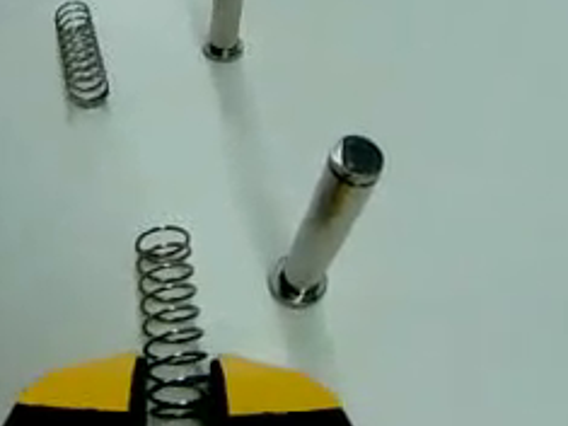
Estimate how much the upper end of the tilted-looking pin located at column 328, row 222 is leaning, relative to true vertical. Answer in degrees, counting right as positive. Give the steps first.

Ends: upper column 367, row 138; lower column 286, row 303
Axis, lower to upper (right, down, forward): x=0.19, y=-0.54, z=-0.82
Up: x=0.19, y=-0.55, z=-0.81
Result: 0

